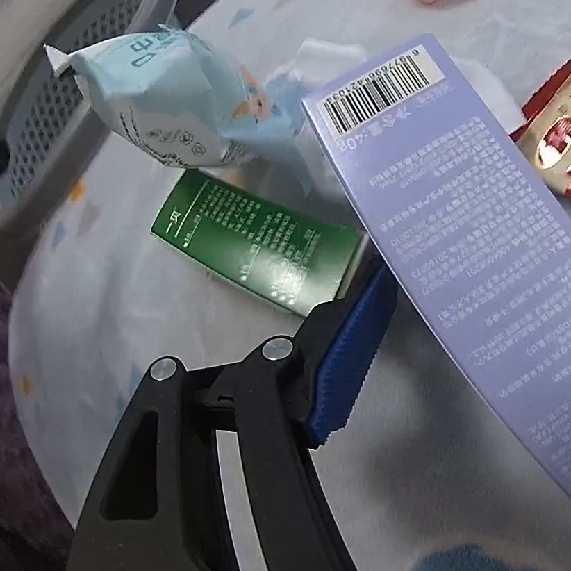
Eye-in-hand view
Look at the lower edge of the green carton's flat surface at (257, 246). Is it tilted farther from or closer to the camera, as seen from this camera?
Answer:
closer
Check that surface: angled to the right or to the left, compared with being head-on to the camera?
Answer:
left
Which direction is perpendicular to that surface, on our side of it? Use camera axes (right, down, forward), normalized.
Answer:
x=-0.46, y=-0.21, z=-0.86
